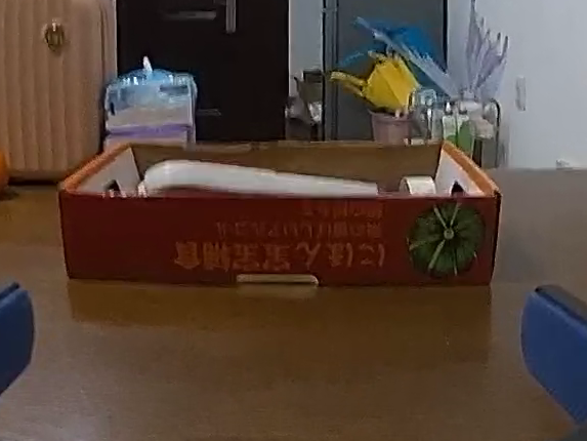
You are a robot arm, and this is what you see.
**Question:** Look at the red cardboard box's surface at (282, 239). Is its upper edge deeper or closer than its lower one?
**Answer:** closer

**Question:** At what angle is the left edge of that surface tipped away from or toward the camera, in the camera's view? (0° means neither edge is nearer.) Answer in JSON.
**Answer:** {"direction": "away", "degrees": 2}

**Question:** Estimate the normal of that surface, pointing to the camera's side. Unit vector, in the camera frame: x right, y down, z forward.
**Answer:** [-0.01, 0.31, -0.95]

